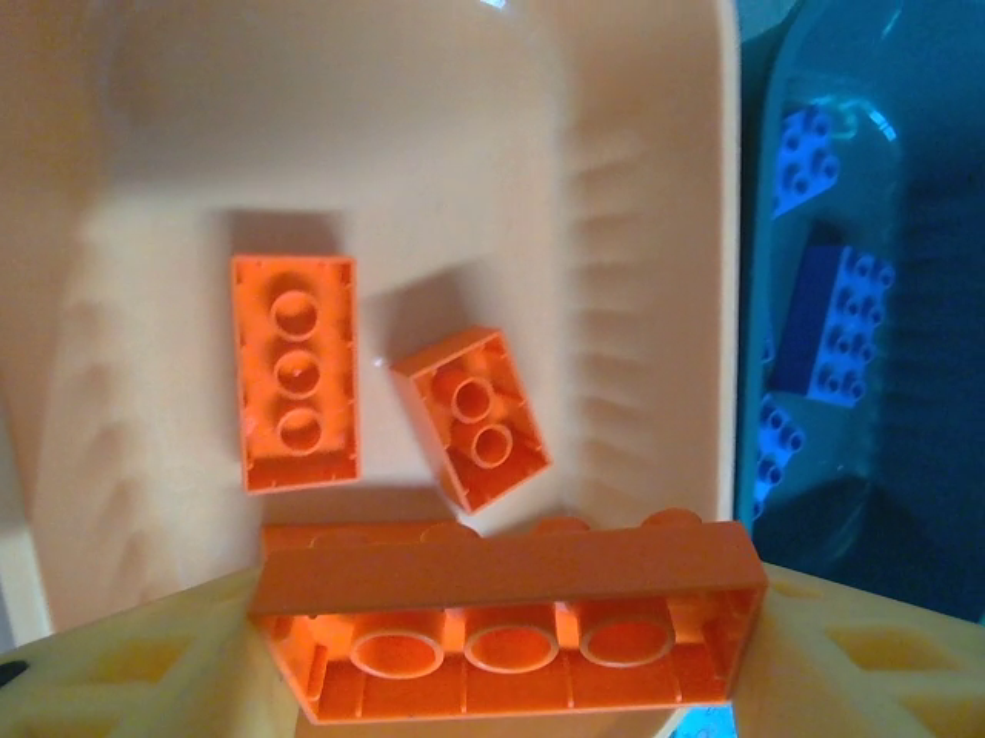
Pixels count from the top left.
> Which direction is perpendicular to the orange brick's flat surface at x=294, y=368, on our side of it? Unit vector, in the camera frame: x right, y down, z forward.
(0.42, 0.19, -0.89)
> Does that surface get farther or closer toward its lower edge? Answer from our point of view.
Farther.
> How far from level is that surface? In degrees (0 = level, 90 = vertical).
2°.
